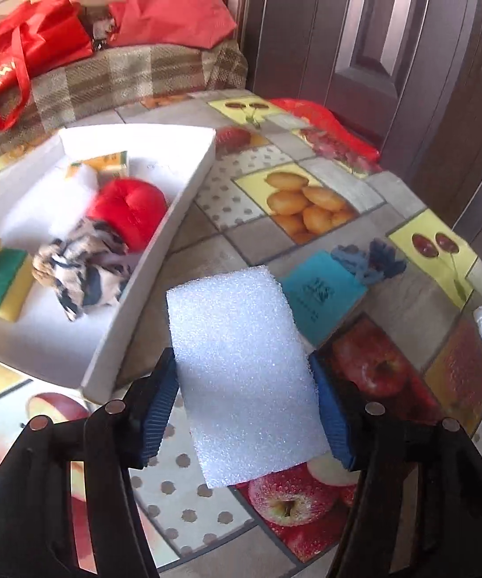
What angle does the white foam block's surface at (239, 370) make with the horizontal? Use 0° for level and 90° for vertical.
8°.
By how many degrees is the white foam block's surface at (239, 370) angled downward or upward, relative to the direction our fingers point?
Up by 41°.
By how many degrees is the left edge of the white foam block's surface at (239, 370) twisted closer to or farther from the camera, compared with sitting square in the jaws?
Closer by 2°.
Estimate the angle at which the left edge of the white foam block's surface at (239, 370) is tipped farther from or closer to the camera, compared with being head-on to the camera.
Closer by 2°.
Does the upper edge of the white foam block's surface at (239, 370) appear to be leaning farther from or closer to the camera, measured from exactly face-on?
Farther.
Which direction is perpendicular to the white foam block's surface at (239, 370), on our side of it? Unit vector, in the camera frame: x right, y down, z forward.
(0.05, -0.44, -0.89)
